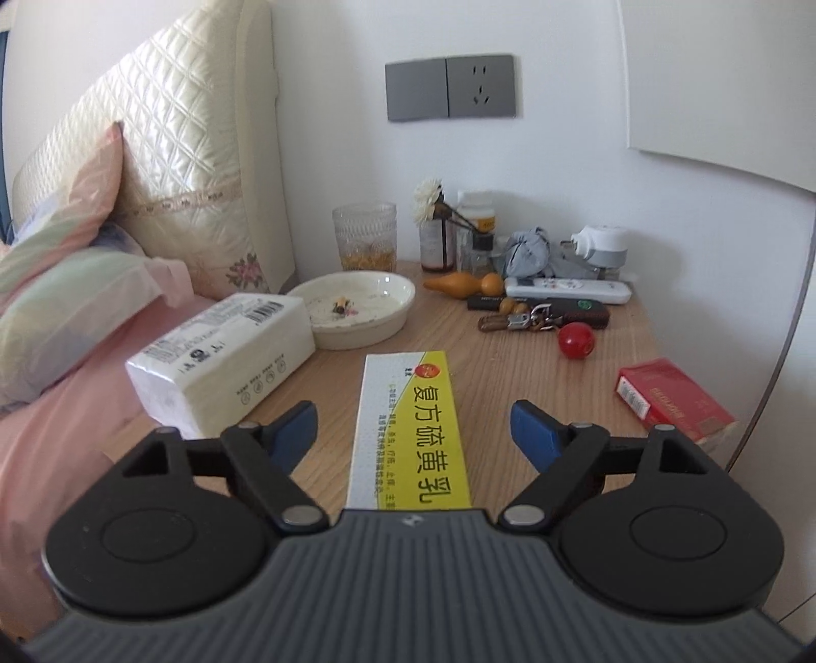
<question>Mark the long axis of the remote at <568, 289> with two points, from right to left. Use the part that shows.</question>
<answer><631, 293> and <504, 286></answer>
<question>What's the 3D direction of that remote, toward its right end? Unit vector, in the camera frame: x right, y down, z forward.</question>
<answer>[0.98, 0.05, -0.17]</answer>
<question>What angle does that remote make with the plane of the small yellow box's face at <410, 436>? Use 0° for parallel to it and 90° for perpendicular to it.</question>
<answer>1 deg</answer>
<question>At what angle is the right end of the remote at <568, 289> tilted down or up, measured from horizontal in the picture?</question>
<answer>3 deg down</answer>
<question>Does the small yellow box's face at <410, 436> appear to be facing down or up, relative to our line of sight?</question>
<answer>Up</answer>
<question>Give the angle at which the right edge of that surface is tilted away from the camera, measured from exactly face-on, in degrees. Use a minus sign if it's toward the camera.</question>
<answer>-5</answer>
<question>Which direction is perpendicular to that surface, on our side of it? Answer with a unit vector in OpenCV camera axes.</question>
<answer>[-0.06, -0.87, -0.49]</answer>
